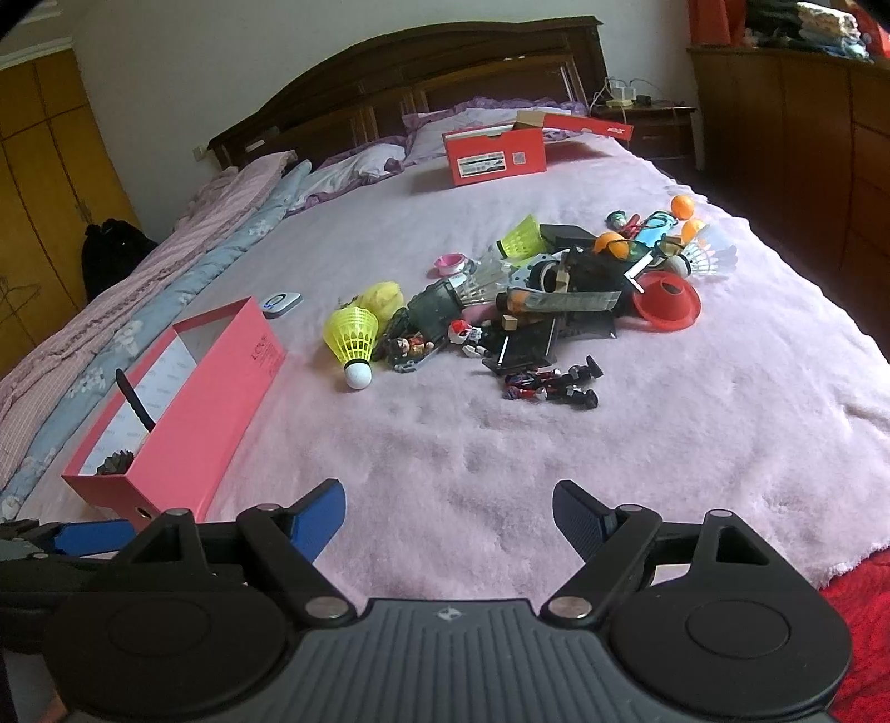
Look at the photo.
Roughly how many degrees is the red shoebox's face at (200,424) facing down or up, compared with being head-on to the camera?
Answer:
up by 8°
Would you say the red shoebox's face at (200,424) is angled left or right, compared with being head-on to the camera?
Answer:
right
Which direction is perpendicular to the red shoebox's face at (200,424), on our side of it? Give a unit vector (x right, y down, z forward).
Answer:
x=0.96, y=-0.16, z=-0.24
